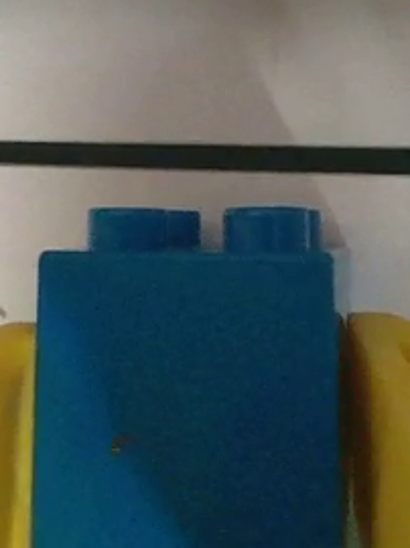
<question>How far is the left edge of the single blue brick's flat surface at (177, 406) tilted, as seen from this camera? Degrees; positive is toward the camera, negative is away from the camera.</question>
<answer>-8</answer>
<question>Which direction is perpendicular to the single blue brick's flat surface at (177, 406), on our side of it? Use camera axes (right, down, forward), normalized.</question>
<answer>[-0.11, 0.02, -0.99]</answer>
